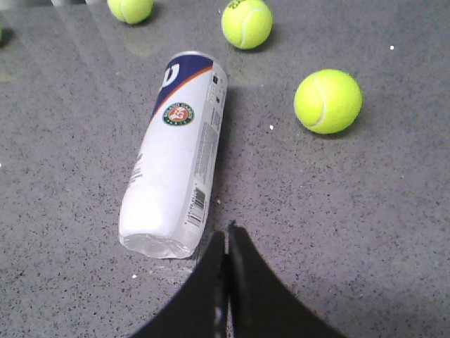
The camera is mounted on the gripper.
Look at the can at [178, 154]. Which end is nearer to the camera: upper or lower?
lower

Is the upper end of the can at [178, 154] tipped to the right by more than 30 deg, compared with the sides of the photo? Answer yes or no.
no

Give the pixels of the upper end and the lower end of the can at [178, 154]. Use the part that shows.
[204, 53] and [151, 257]

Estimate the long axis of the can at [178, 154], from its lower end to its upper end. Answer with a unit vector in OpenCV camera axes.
x=0.14, y=-0.84, z=0.52

